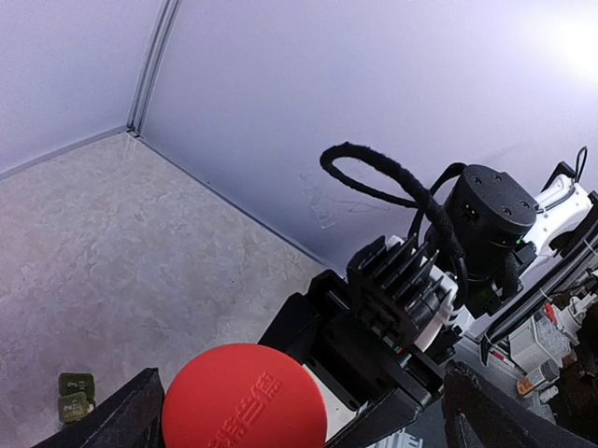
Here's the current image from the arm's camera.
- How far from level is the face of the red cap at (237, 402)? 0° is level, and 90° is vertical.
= 15°
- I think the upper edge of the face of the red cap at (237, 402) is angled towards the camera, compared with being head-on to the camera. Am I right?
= no
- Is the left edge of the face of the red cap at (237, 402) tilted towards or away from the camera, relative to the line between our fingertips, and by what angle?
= towards the camera by 15°
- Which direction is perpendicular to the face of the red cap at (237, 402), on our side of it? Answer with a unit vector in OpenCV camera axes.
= (0.23, -0.68, -0.70)
